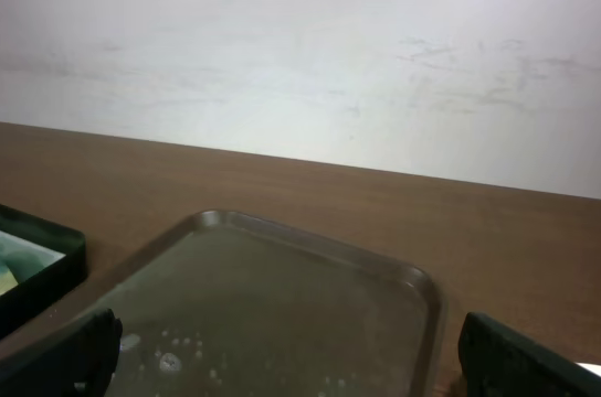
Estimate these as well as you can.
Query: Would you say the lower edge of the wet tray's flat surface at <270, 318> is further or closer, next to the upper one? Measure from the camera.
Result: closer
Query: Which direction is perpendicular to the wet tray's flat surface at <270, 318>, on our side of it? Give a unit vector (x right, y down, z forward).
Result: (0.04, -0.88, -0.48)
